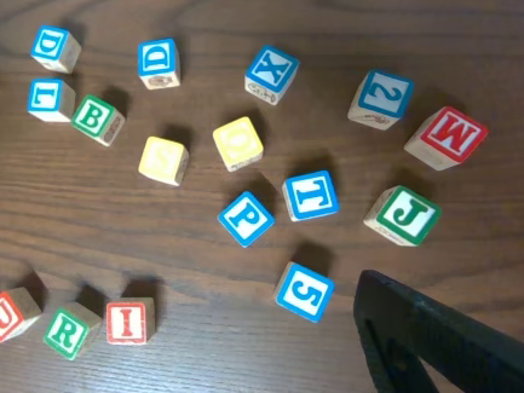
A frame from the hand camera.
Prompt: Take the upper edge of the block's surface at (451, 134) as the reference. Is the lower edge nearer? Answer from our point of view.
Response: yes

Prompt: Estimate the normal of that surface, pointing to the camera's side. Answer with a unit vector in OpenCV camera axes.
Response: (0.01, -0.12, -0.99)

